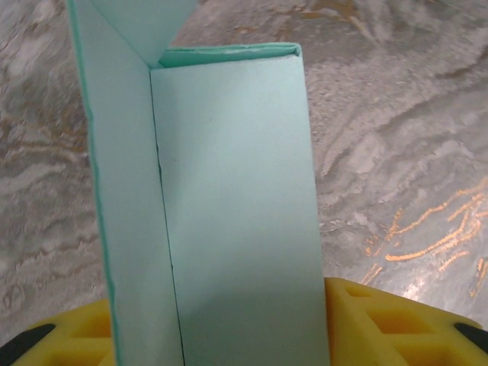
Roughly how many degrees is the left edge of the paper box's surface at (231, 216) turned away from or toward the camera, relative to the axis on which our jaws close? Toward by 2°.
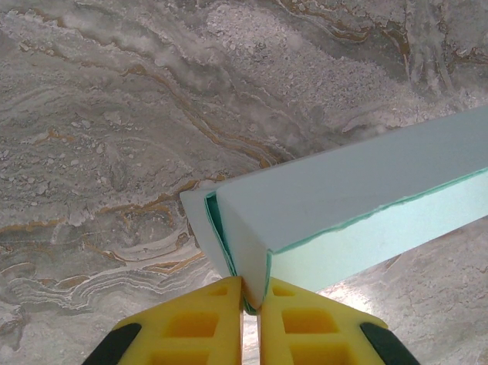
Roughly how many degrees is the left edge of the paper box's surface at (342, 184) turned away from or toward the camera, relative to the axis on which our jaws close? Away by 2°.
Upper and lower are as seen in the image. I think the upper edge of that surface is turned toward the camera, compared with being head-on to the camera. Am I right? No.
